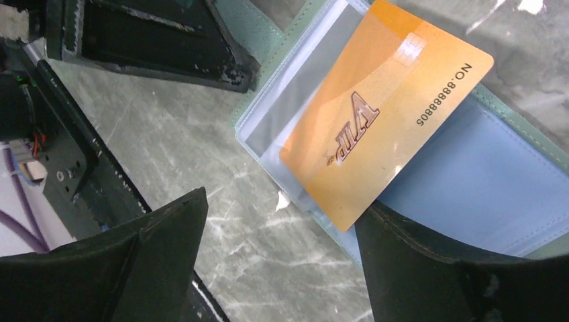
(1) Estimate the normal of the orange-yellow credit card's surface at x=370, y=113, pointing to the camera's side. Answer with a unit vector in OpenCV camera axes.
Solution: [-0.68, 0.01, -0.74]
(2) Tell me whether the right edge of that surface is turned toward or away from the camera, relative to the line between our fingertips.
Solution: toward
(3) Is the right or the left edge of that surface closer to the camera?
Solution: right
